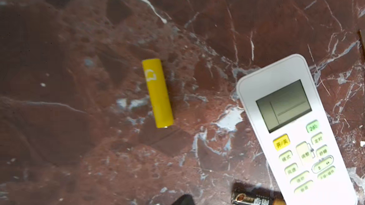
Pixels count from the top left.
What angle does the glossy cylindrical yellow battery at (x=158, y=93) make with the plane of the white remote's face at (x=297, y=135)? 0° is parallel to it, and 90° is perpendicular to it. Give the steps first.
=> Ends: lower (x=165, y=127); upper (x=150, y=58)
Axis, upper to lower (right, down, forward): x=0.20, y=0.97, z=0.10
Other normal: x=-0.23, y=0.13, z=-0.97
Result: 1°
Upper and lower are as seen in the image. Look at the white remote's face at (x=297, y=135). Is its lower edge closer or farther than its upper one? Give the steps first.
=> Normal (right, down, forward): x=-0.23, y=0.13, z=-0.97
Result: Farther
